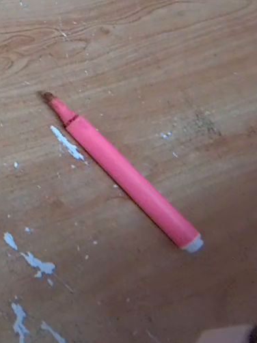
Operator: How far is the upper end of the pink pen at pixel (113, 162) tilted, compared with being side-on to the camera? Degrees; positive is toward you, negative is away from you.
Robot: 5
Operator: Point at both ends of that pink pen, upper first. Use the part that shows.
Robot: (44, 91) and (199, 249)
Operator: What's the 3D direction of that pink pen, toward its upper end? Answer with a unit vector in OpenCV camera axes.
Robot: x=-0.68, y=-0.72, z=-0.12
